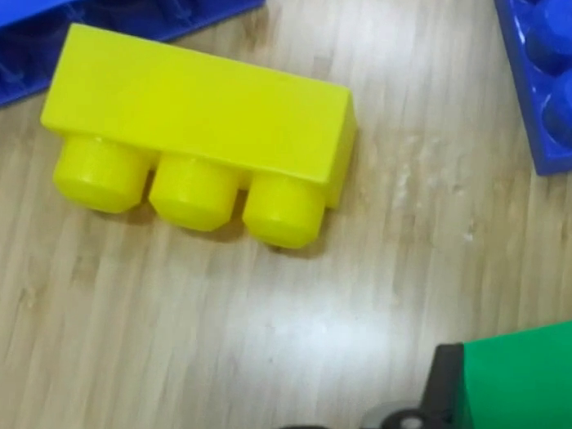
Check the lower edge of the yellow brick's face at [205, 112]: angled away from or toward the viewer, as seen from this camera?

Toward the viewer.

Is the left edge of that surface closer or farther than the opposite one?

Farther.

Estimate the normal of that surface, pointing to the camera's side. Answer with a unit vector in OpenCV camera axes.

(-0.23, -0.19, -0.95)

